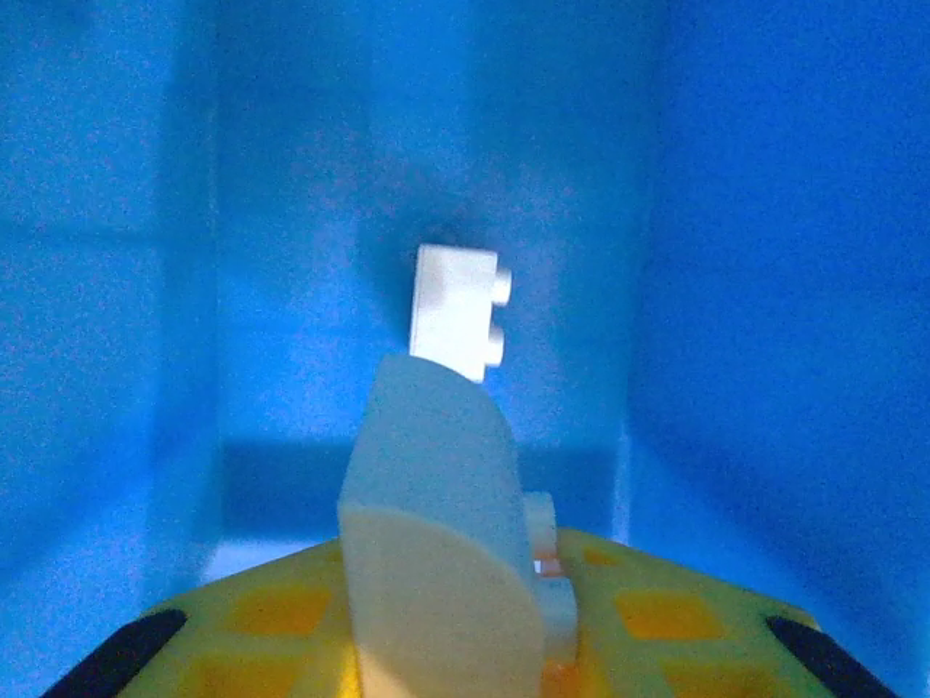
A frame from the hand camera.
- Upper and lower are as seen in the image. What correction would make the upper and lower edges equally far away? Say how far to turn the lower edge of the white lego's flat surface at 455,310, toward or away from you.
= Turn it toward me by 8°
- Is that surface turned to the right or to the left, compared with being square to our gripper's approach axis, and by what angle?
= Right by 7°
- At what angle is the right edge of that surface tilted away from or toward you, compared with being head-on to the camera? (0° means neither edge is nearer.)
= Away by 5°
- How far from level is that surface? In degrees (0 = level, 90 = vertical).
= 3°
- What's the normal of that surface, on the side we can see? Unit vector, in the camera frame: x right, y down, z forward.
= [0.10, 0.20, -0.98]
